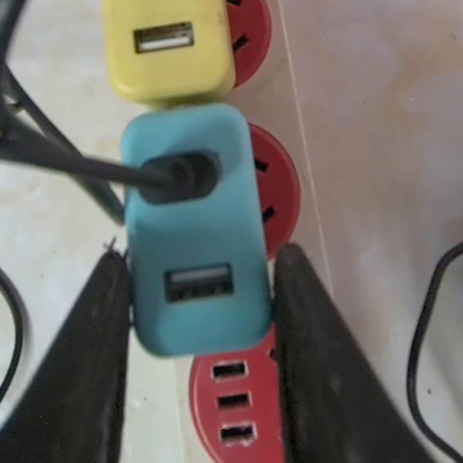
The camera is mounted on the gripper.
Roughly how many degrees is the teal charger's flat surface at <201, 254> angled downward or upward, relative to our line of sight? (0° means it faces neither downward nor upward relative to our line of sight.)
12° downward

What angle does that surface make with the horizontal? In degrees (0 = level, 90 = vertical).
3°

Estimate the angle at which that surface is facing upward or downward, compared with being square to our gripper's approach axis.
40° upward

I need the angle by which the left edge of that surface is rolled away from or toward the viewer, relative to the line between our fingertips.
1° away from the viewer

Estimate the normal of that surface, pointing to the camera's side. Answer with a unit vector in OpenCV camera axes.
(0.04, 0.18, -0.98)

